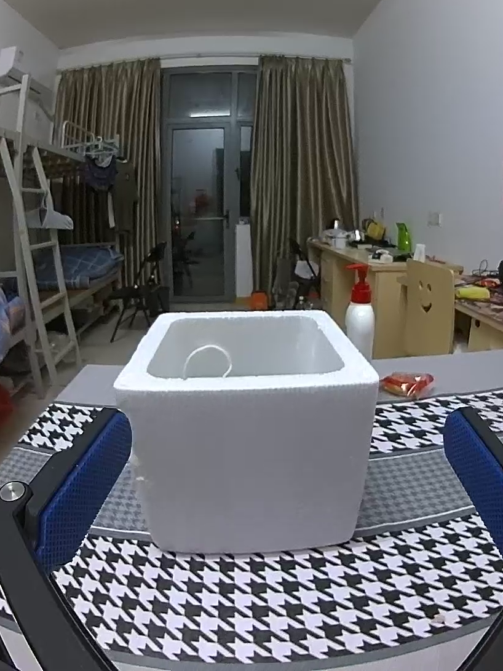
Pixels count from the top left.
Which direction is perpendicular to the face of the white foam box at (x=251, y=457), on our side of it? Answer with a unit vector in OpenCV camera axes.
(0.02, 0.31, -0.95)

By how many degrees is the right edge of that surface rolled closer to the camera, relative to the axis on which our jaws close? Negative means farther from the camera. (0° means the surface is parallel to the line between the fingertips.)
-5

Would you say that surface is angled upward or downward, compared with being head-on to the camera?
down

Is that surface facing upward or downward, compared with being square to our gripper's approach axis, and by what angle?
up by 2°

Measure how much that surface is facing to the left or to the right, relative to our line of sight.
right by 1°

